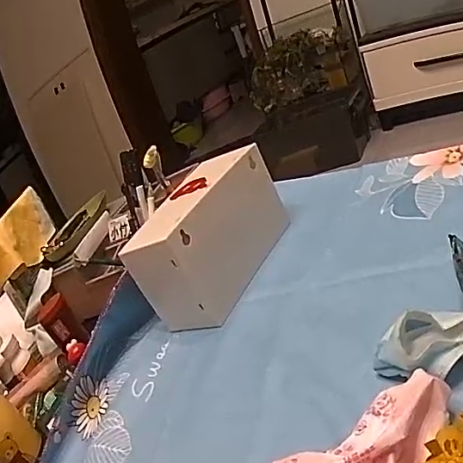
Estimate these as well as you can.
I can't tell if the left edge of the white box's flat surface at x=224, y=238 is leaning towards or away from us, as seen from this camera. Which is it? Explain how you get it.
Normal (right, down, forward): (0.71, -0.12, -0.70)
Result: Towards
